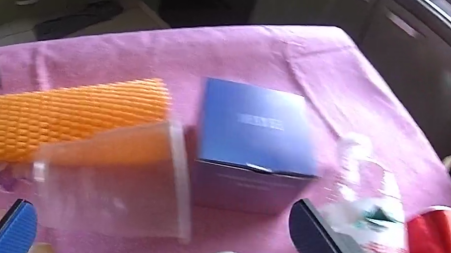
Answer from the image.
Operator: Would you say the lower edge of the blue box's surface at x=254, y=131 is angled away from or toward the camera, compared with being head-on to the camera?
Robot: Toward the camera
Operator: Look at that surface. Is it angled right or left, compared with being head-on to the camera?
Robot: Right
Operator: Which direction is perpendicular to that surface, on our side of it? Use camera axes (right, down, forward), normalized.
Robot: x=0.24, y=-0.64, z=-0.73
